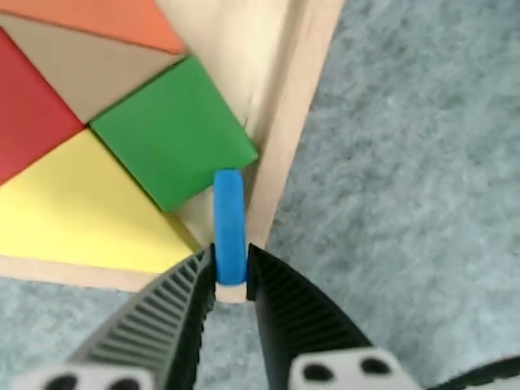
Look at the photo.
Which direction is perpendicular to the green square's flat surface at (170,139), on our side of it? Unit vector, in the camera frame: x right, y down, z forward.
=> (0.14, 0.56, -0.81)
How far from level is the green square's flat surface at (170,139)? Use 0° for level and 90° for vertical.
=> 2°
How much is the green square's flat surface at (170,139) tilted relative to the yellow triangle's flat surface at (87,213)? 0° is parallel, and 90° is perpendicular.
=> 1°
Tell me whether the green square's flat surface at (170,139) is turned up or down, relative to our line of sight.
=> Down
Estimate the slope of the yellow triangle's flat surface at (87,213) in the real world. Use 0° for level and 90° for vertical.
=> 4°
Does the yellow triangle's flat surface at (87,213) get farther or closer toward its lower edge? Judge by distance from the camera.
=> Farther
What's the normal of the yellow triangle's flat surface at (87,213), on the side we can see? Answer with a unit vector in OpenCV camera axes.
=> (0.14, 0.54, -0.83)
